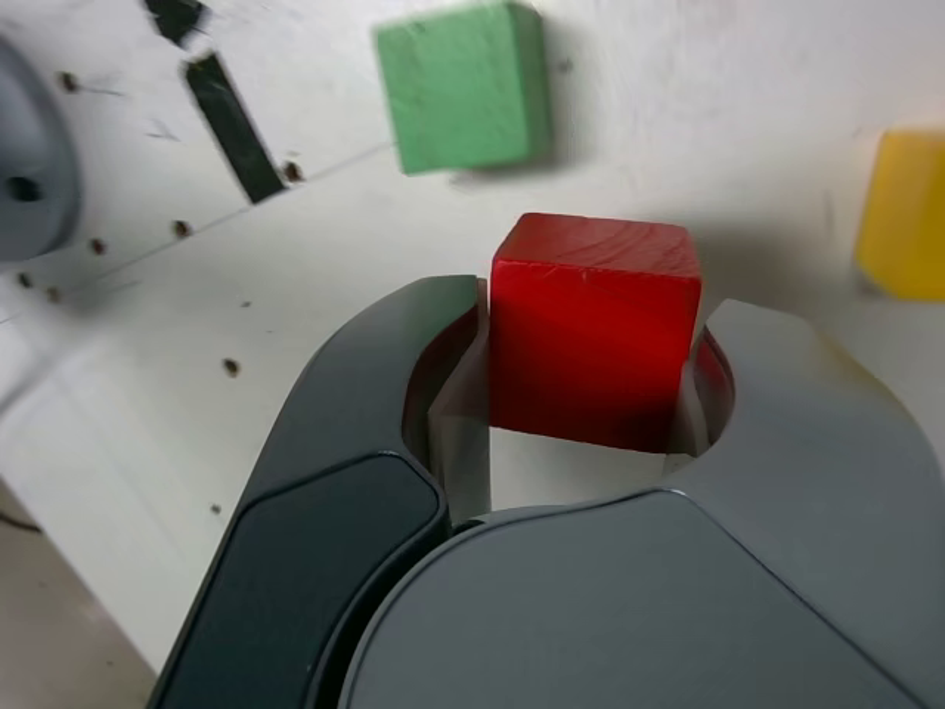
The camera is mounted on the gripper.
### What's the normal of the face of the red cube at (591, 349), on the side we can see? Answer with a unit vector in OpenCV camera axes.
[-0.30, 0.36, -0.88]

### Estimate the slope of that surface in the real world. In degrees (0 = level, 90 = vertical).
4°

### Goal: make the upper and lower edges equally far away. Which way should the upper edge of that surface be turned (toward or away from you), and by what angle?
turn it 21° away from me

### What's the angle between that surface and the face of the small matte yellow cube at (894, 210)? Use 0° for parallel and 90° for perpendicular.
88°

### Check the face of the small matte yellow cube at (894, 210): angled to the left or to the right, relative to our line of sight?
to the left

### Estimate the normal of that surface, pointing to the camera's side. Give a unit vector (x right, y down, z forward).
[-0.97, -0.06, 0.25]

